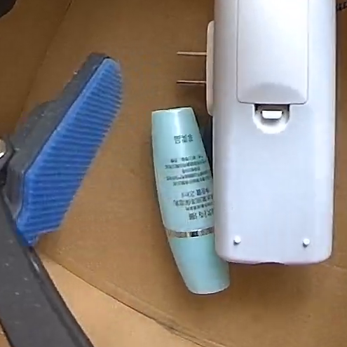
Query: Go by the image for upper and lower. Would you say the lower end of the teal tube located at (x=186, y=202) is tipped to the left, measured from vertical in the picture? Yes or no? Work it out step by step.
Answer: Ends: lower (x=205, y=294); upper (x=172, y=108)
Result: no
